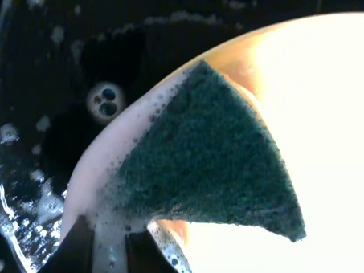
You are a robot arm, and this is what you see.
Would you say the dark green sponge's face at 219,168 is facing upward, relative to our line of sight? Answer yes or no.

no

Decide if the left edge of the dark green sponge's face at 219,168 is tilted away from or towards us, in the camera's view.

towards us

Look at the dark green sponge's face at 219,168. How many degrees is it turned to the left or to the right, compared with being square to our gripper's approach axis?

4 degrees to the right

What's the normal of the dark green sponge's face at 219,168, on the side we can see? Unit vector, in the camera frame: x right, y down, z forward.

[0.33, 0.15, -0.93]

